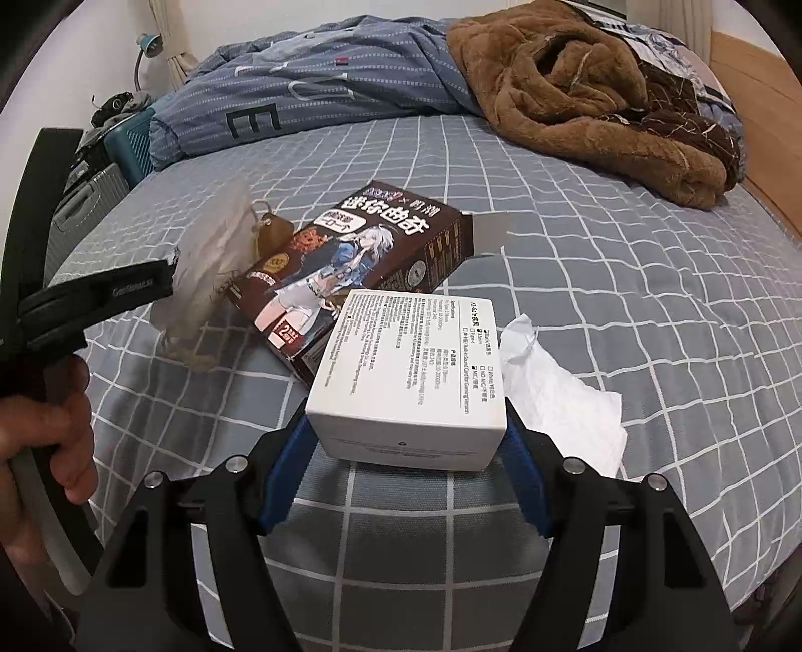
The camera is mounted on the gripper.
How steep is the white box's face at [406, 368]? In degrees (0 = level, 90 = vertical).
8 deg.
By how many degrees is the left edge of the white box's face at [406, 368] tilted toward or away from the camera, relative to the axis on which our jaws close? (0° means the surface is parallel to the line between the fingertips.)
1 deg toward.
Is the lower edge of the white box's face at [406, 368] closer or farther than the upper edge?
Closer.
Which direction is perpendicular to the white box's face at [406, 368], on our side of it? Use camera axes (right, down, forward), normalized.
x=0.00, y=-0.73, z=-0.69
